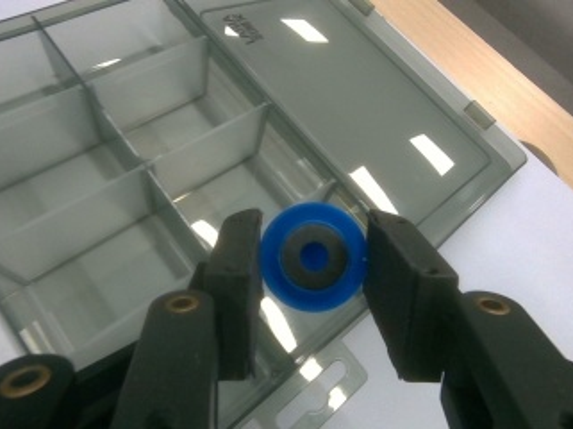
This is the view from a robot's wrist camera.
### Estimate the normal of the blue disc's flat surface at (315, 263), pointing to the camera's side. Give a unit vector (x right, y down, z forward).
x=-0.01, y=-0.01, z=-1.00

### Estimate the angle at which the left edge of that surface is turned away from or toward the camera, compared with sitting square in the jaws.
3 degrees away

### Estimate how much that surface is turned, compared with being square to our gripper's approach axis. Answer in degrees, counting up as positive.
18

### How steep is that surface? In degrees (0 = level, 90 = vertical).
27 degrees

